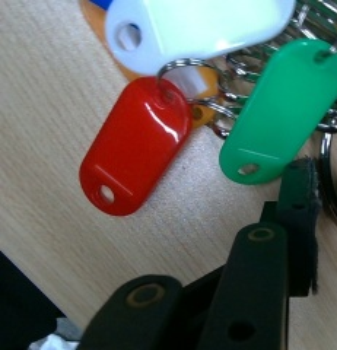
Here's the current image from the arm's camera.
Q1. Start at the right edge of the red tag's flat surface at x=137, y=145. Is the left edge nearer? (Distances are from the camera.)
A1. no

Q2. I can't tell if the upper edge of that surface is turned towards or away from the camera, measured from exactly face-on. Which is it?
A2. towards

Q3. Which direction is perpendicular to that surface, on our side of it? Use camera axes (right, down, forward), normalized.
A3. x=-0.32, y=0.35, z=-0.88

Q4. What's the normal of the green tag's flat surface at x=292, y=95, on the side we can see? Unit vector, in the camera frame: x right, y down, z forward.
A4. x=-0.15, y=0.54, z=-0.83

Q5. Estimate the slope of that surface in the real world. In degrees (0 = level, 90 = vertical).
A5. 16 deg

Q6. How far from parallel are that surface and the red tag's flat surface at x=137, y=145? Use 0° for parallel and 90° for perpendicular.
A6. 15 deg

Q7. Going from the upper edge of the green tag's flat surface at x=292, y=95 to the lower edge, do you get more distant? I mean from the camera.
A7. yes

